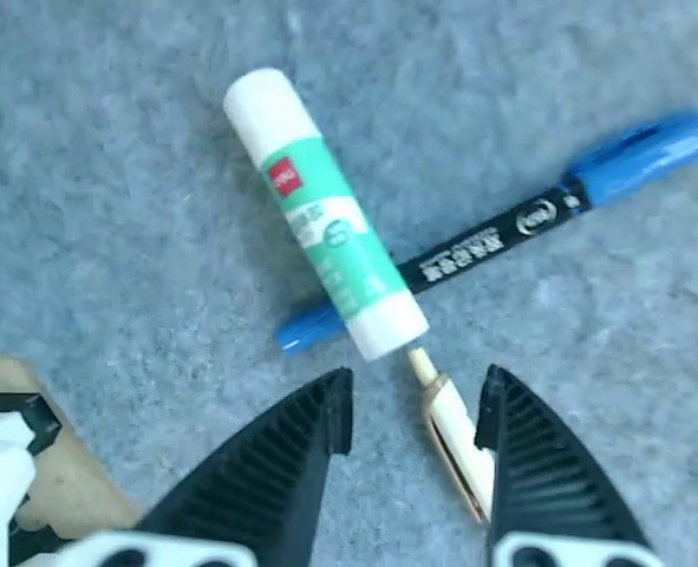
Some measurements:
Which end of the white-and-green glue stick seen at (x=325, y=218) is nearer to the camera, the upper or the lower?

The lower end

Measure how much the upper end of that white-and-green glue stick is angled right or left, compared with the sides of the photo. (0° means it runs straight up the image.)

Left by 28 deg

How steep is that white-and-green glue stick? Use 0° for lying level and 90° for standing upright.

8 deg

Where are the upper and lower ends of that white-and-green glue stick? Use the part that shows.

(x=247, y=74) and (x=396, y=349)

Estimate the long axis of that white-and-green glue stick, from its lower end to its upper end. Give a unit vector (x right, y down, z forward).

x=-0.47, y=-0.88, z=0.09

